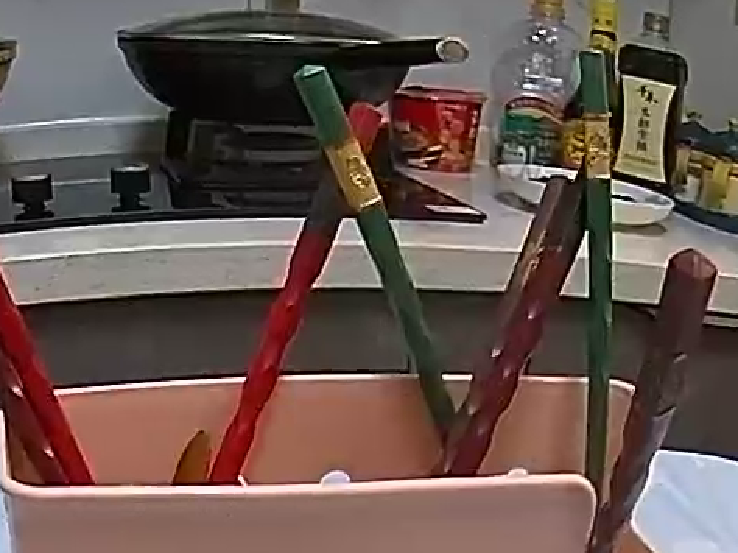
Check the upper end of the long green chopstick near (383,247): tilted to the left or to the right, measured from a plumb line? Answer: Left
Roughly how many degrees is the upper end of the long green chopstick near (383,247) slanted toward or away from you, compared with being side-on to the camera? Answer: Toward by 21 deg
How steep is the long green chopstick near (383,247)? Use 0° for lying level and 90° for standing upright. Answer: 65 deg
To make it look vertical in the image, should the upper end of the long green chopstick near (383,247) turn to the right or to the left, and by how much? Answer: Turn it right by 22 deg
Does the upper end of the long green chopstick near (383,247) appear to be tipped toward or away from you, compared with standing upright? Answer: Toward
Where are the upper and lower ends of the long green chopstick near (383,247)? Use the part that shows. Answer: (304,66) and (451,434)
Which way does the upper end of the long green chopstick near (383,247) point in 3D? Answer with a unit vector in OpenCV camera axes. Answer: (-0.33, -0.87, -0.36)
